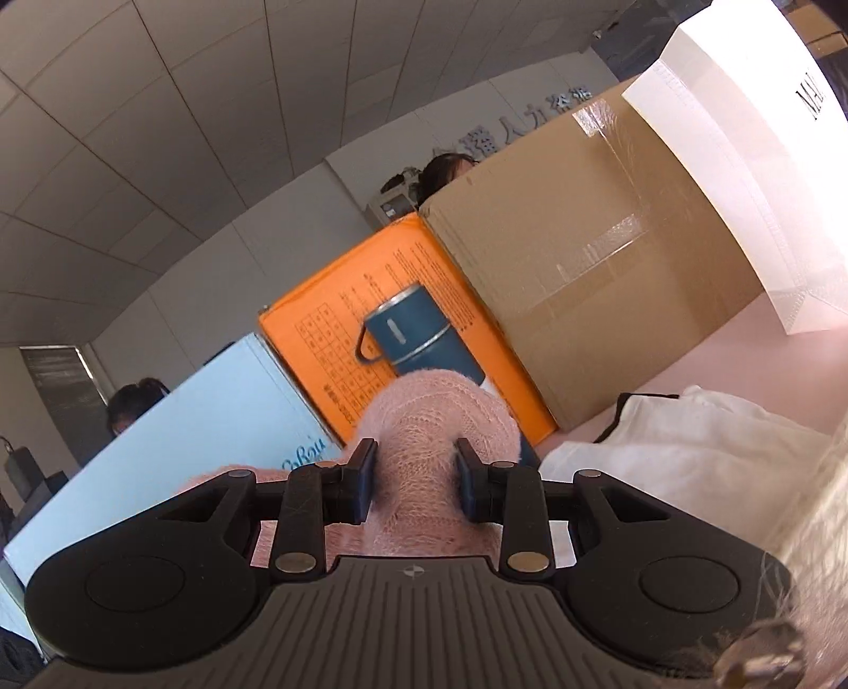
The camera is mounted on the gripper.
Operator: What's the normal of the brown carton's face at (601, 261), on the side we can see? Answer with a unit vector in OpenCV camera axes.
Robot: (-0.11, 0.21, -0.97)
